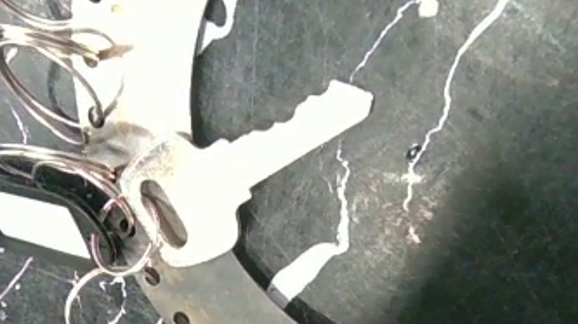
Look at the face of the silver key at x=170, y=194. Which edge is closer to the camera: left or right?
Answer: right
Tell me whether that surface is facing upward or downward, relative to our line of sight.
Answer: down
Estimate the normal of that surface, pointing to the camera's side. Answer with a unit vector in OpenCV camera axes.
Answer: x=-0.44, y=0.15, z=-0.89
